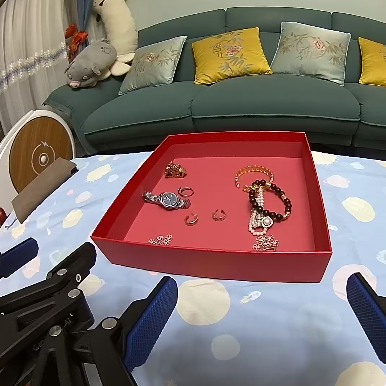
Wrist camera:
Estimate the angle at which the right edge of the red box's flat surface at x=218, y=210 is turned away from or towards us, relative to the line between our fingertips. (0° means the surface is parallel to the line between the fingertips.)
1° towards.
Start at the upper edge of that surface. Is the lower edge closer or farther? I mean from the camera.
Closer.
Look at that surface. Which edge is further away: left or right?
Left.
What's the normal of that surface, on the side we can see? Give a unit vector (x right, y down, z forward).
(-0.22, -0.78, -0.59)
